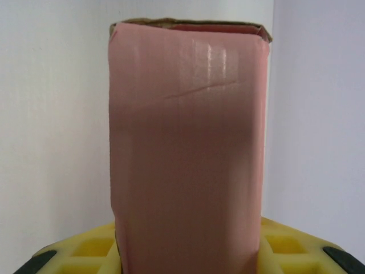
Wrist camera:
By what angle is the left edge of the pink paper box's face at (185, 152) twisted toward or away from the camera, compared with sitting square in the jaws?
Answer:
1 degree toward the camera.
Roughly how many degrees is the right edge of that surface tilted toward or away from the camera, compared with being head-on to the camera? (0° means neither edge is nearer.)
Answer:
1 degree away from the camera.
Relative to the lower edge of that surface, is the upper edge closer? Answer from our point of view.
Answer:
Yes.
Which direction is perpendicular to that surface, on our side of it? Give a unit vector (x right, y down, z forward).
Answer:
(0.00, 0.13, -0.99)
